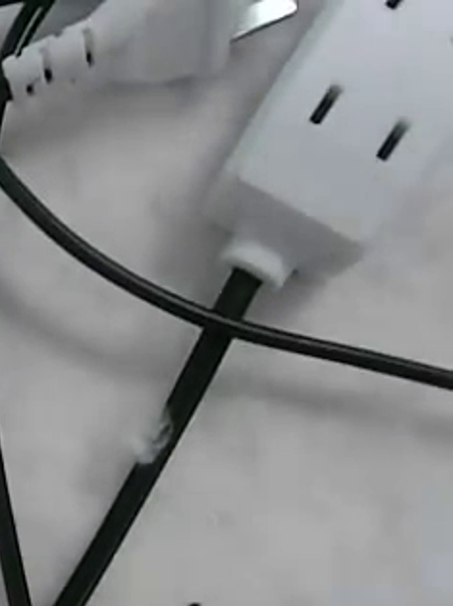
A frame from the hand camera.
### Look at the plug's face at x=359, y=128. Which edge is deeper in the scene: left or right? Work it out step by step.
Normal (right, down, forward): (0.14, 0.01, -0.99)
Result: Right

